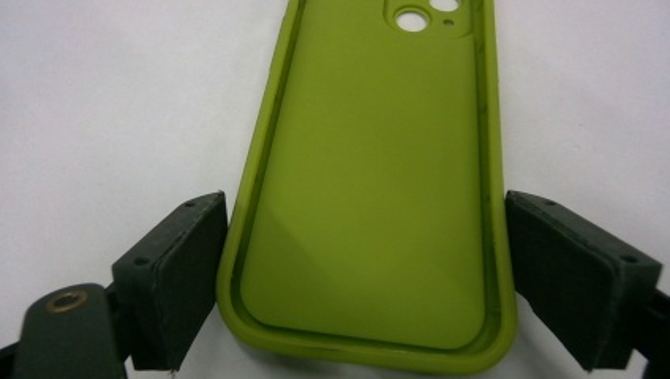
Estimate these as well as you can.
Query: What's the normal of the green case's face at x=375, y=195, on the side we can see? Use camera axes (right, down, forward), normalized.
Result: x=-0.04, y=-0.38, z=-0.92
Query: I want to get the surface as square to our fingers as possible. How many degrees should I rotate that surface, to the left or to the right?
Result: turn it 4 deg right
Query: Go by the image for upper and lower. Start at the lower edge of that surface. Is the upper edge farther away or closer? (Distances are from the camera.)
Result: farther away
